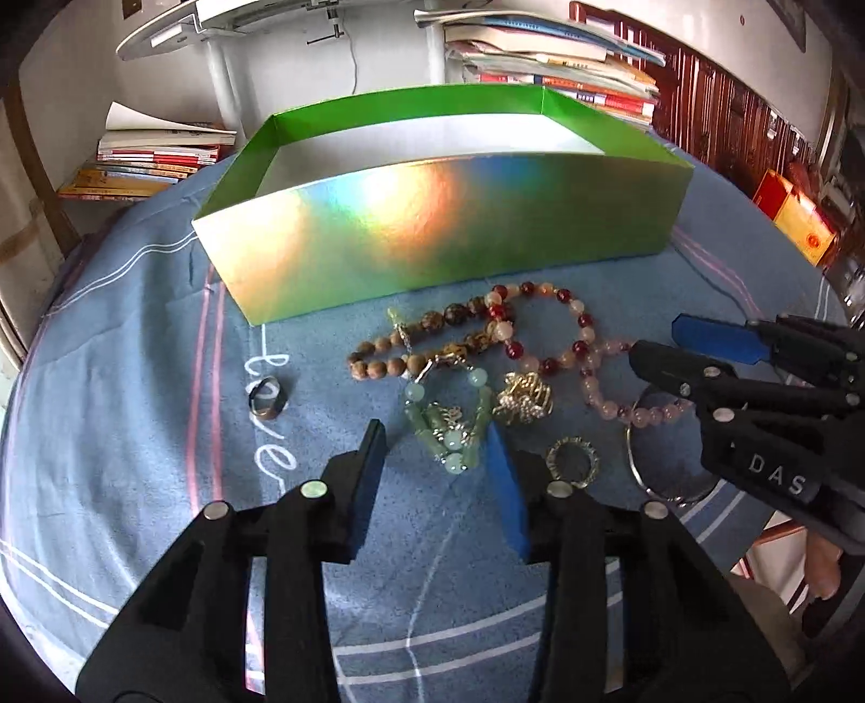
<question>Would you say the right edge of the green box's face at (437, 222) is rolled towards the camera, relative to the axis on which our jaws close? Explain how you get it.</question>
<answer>Normal (right, down, forward): (0.22, 0.80, -0.55)
Line between the fingertips: (1.00, 0.01, 0.01)
Result: no</answer>
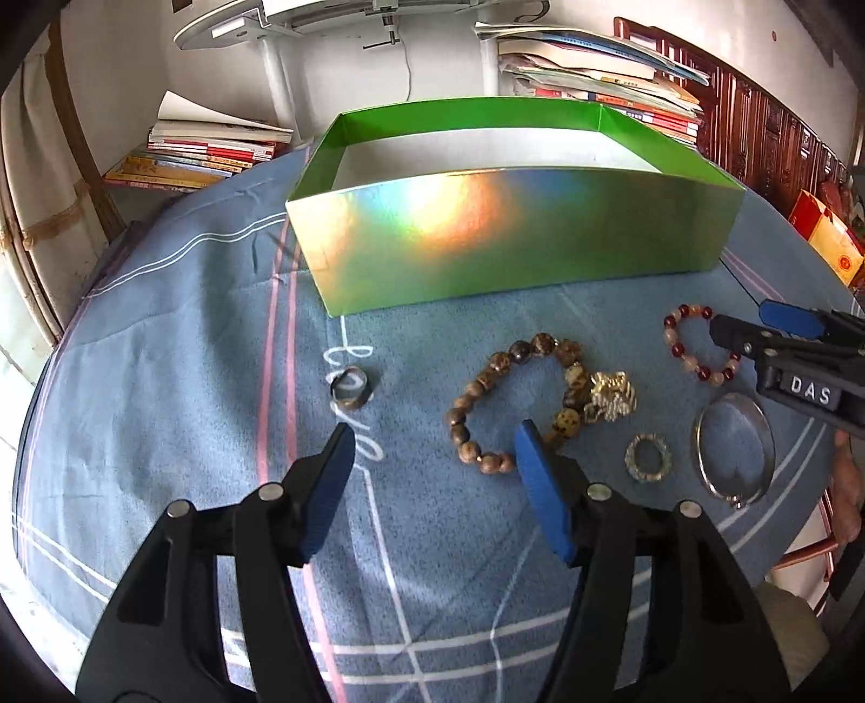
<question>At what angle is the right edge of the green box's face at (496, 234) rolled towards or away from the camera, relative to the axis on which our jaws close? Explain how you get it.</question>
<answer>Normal (right, down, forward): (0.13, 0.79, -0.60)
Line between the fingertips: (1.00, 0.01, 0.01)
Result: away by 7°</answer>
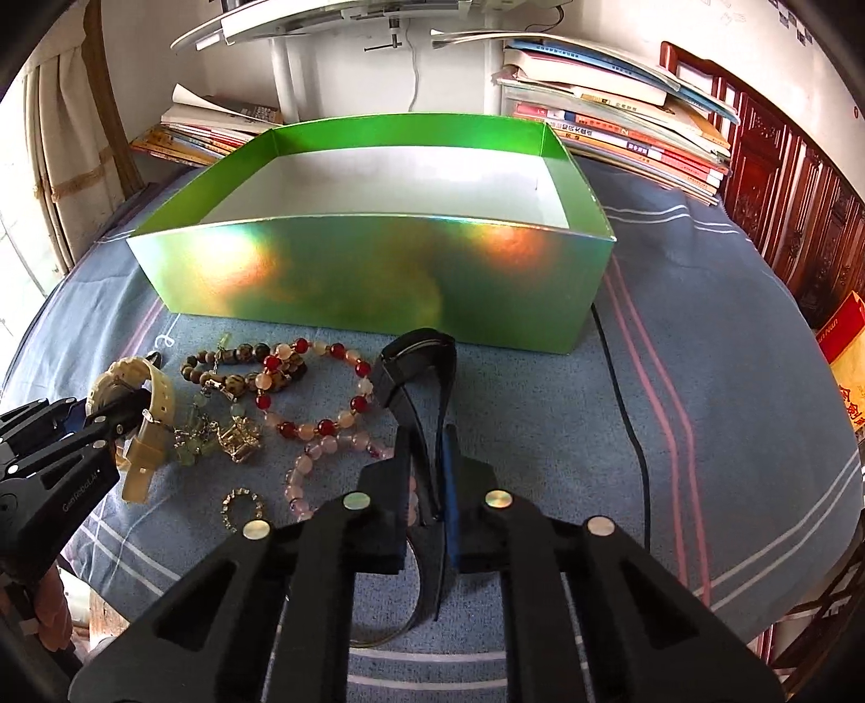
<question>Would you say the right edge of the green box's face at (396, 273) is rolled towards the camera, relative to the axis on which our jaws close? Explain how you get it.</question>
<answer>Normal (right, down, forward): (-0.16, 0.79, -0.59)
Line between the fingertips: (1.00, 0.00, 0.02)
Result: yes</answer>
